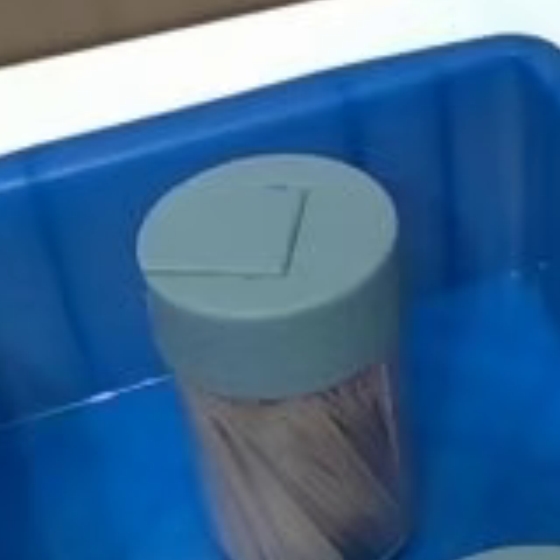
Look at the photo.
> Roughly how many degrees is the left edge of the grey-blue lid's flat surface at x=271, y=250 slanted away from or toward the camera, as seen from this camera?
6 degrees away
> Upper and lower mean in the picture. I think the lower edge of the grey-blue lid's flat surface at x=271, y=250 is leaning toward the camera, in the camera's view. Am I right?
Yep
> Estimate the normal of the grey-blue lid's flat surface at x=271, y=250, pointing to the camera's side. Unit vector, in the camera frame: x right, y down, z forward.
x=-0.07, y=-0.76, z=-0.65
